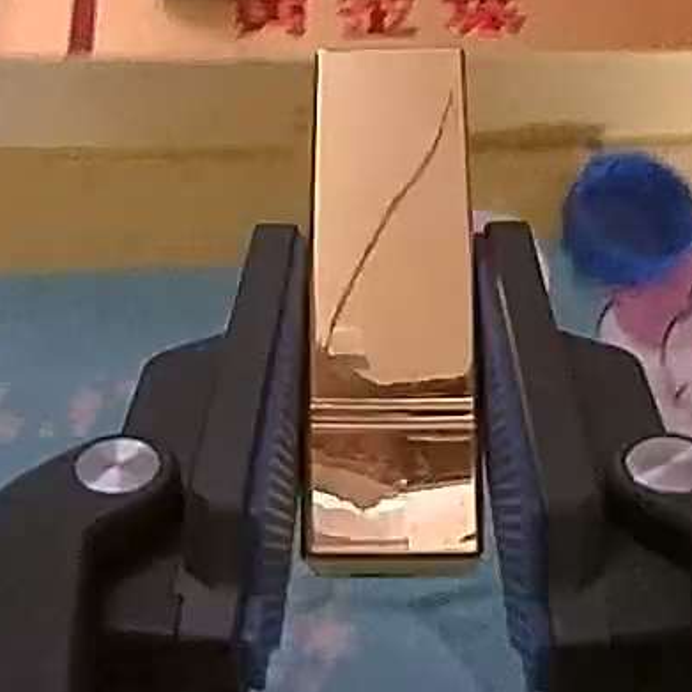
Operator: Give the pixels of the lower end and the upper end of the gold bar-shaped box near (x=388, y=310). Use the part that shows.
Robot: (x=390, y=570) and (x=385, y=48)
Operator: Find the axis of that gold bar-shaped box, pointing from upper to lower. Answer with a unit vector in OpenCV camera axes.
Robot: x=-0.01, y=0.98, z=-0.22
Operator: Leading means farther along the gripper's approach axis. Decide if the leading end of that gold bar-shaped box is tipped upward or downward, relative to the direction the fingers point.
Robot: Up
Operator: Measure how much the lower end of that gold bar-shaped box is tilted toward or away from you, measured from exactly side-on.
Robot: Toward by 15°
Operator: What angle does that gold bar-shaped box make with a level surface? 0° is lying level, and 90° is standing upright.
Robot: 13°
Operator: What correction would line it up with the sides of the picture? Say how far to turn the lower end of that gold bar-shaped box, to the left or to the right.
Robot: Turn it left by 1°
